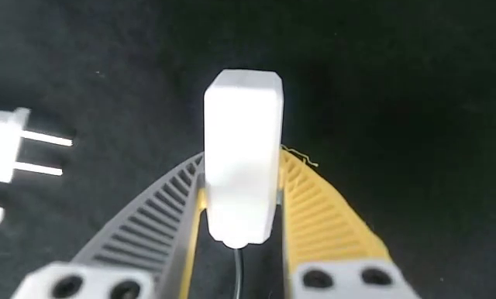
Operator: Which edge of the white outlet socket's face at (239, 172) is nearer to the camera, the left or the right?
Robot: Right.
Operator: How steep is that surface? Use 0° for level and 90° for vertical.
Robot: 6°.
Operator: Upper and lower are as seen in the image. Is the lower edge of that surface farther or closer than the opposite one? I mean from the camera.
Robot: Farther.
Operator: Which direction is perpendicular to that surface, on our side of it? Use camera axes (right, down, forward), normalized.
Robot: [-0.10, 0.50, -0.86]
